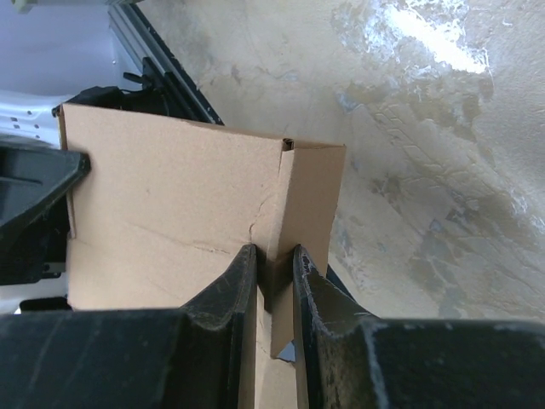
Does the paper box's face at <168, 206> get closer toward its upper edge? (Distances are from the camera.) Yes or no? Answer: yes
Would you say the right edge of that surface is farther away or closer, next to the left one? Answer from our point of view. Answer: closer
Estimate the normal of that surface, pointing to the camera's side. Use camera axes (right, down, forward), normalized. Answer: x=-0.60, y=0.22, z=-0.77
